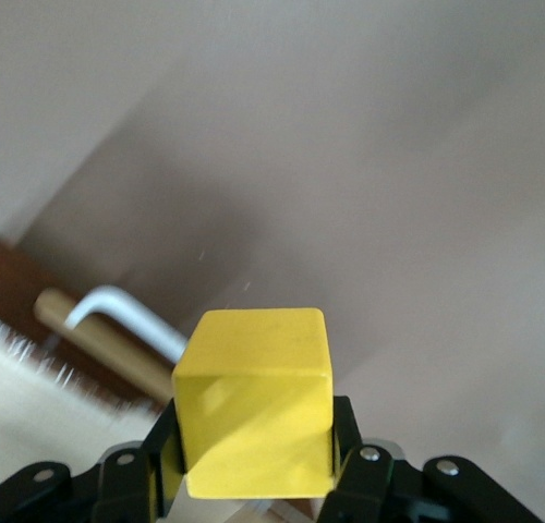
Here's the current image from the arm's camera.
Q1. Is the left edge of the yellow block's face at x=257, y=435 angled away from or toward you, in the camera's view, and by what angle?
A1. 7° away

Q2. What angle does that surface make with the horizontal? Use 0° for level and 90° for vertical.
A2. 13°

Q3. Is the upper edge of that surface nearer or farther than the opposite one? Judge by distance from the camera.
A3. nearer

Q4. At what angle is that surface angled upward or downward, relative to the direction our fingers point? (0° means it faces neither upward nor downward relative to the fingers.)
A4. 6° down

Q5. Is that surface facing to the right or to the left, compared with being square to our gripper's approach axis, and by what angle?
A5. 3° left

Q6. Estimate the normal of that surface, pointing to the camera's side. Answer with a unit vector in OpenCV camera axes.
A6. [-0.07, 0.22, -0.97]

